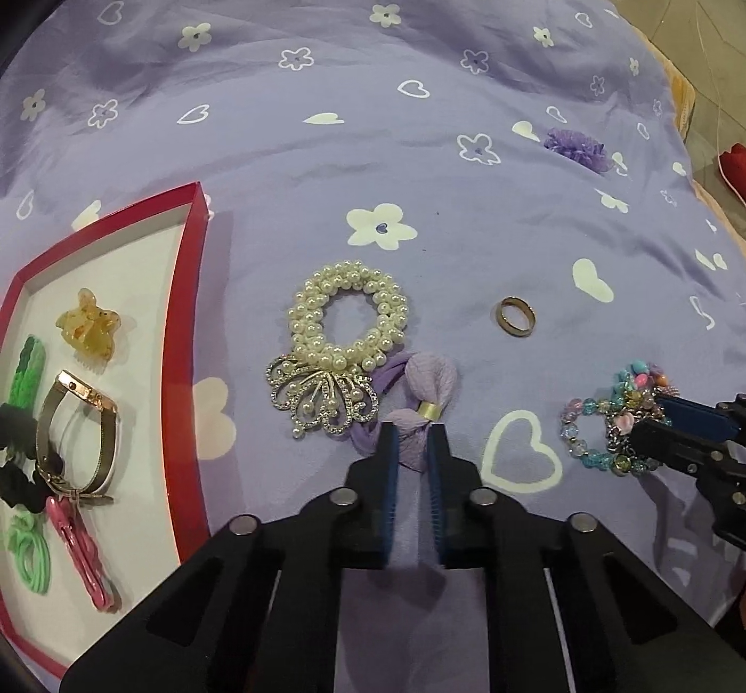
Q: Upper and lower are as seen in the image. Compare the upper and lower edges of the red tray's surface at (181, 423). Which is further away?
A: upper
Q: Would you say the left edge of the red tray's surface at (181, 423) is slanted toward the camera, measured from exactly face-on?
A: yes
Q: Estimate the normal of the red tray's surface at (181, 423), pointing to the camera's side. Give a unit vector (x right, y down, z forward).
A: (0.97, -0.22, 0.13)
